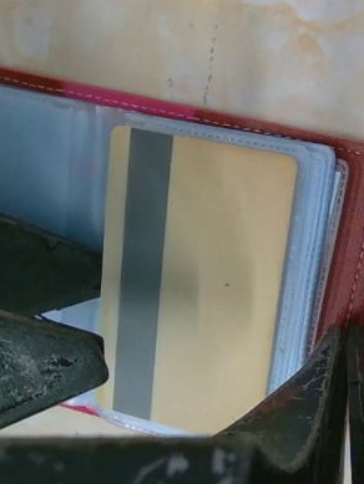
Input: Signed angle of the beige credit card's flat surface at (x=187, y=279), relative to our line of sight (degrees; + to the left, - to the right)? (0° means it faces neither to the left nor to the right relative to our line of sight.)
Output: 29
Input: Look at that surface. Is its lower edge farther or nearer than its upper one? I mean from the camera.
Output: farther
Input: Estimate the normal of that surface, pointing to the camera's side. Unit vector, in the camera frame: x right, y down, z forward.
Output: (-0.48, 0.14, -0.87)
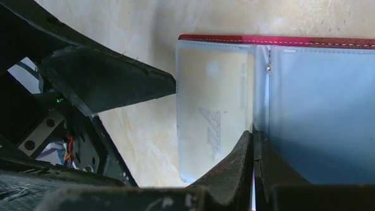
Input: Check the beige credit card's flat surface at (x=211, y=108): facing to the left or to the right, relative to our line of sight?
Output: to the left
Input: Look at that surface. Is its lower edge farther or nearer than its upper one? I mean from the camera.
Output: farther
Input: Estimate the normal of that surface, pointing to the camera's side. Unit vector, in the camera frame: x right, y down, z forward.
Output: (-0.75, 0.18, -0.63)
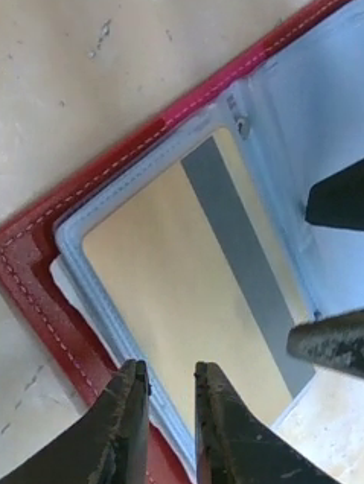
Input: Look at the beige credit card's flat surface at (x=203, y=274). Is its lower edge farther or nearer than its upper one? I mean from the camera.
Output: farther
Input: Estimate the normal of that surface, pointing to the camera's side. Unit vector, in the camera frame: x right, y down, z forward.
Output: (0.66, 0.13, -0.74)
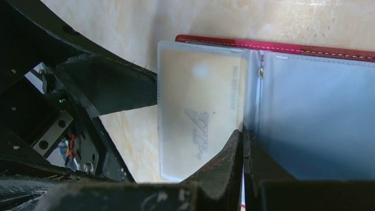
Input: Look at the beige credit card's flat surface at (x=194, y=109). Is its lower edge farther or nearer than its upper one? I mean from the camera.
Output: farther
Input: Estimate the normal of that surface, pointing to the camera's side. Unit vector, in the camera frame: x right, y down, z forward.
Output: (-0.62, 0.21, -0.76)
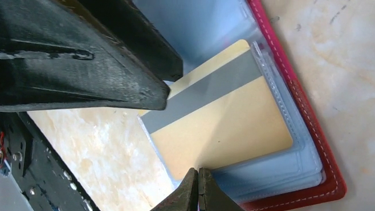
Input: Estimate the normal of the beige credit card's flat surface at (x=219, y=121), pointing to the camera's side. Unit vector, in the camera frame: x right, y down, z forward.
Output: (-0.56, 0.18, -0.81)
